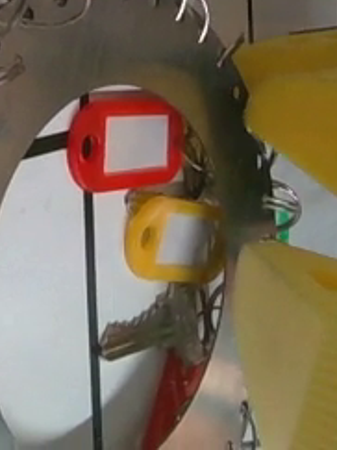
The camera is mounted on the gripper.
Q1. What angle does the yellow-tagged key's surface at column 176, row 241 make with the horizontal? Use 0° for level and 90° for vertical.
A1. 16°

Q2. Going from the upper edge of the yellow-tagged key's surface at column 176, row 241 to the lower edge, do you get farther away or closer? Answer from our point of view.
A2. Farther away

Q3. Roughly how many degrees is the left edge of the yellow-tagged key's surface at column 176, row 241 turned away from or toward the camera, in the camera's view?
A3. Toward by 50°

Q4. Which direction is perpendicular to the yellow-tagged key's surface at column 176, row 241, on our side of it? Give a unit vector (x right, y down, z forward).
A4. [0.73, 0.30, -0.62]

